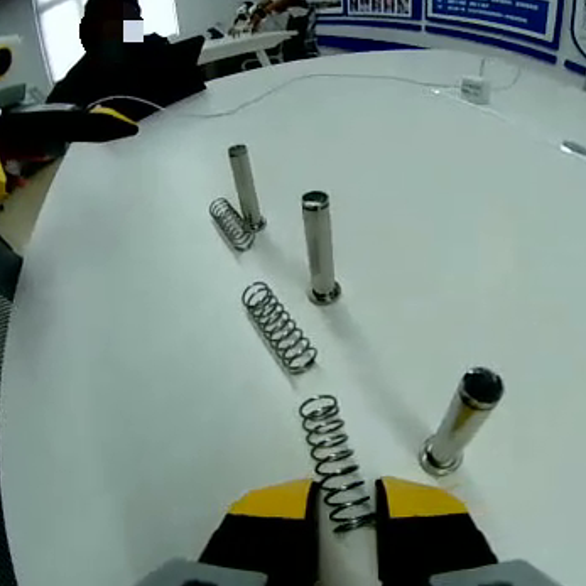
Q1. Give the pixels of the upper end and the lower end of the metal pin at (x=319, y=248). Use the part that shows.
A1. (x=314, y=191) and (x=325, y=304)

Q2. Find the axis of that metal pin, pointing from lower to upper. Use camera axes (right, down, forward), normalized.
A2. x=-0.14, y=-0.68, z=-0.72

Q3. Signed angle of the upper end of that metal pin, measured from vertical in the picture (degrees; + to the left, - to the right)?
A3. 6

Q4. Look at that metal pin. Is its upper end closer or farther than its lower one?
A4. Closer

